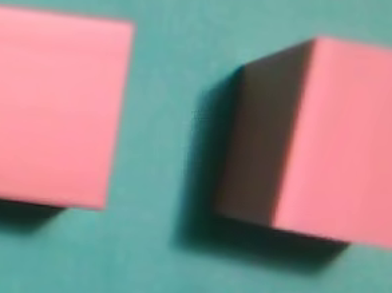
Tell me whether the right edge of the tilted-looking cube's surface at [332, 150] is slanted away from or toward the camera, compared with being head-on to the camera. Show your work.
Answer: Normal (right, down, forward): [0.27, 0.05, -0.96]
Result: away from the camera
